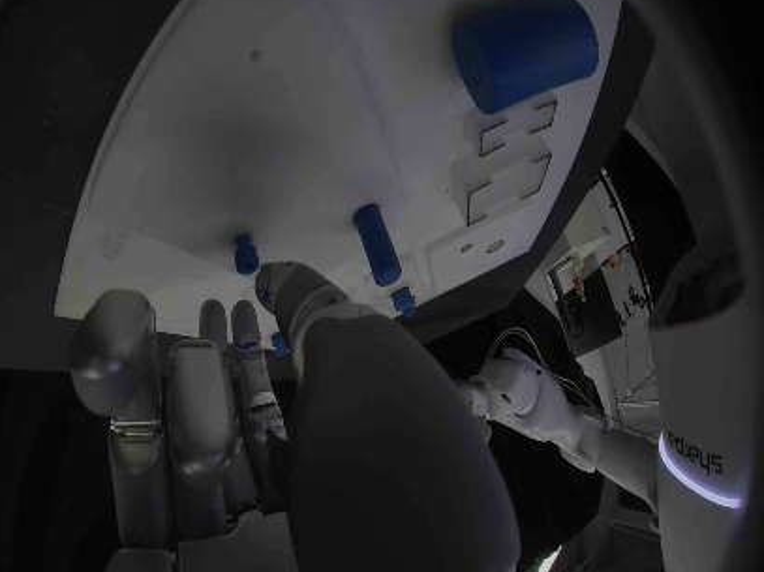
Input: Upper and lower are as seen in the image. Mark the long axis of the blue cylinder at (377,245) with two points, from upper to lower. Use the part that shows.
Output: (364,206) and (390,283)
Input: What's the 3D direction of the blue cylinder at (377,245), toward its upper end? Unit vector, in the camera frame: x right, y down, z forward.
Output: [-0.35, -0.89, 0.29]
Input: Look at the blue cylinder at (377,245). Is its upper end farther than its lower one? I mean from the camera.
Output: yes
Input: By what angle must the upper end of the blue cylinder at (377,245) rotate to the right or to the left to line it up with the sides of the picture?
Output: turn it 19 deg to the right
